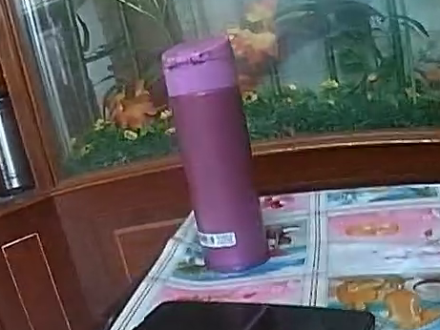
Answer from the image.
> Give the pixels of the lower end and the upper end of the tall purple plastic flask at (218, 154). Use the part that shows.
(240, 270) and (194, 40)
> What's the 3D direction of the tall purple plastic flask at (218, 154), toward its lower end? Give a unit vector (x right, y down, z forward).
x=0.19, y=0.97, z=0.16
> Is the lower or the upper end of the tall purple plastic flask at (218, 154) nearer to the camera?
upper
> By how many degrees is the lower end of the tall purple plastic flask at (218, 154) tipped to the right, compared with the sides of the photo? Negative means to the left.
11
